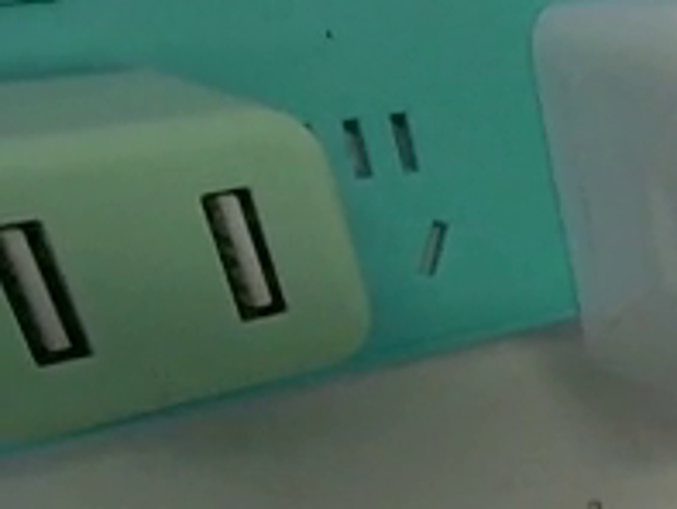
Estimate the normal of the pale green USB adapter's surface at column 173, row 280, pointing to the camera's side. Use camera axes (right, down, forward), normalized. [0.41, 0.10, -0.91]
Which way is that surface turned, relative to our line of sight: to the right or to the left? Right
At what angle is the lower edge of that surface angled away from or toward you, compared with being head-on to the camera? Away by 7 degrees
